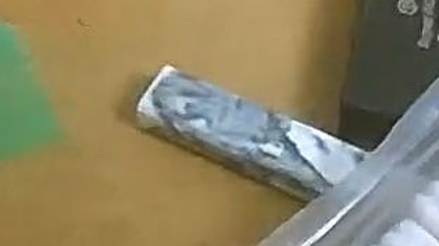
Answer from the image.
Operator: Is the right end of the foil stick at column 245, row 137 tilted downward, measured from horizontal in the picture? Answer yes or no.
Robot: Yes
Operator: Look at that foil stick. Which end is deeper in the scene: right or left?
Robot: Left
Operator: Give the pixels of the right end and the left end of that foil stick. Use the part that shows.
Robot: column 351, row 185 and column 139, row 89
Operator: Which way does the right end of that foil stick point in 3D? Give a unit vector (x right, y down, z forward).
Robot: [0.87, 0.39, -0.29]
